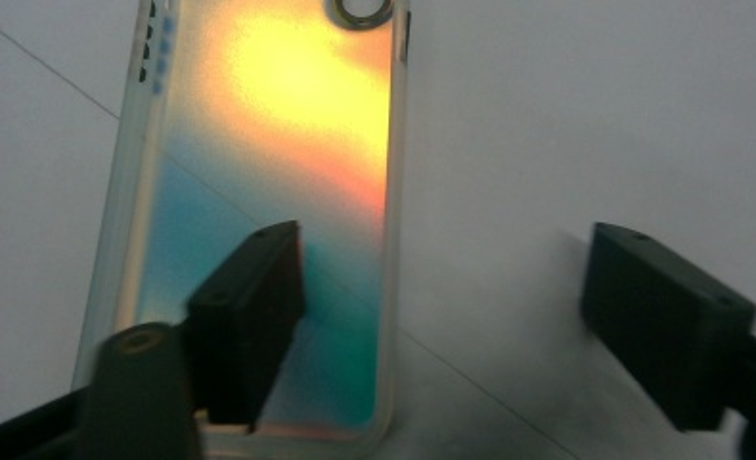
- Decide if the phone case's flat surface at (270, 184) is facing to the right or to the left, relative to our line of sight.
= to the left
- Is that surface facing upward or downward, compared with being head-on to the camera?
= upward
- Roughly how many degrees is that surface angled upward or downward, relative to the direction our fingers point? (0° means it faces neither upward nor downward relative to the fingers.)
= upward by 28°
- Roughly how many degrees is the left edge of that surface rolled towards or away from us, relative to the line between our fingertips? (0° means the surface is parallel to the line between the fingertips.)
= away from us by 3°
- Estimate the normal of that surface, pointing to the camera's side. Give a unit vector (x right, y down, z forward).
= x=-0.12, y=-0.17, z=-0.98
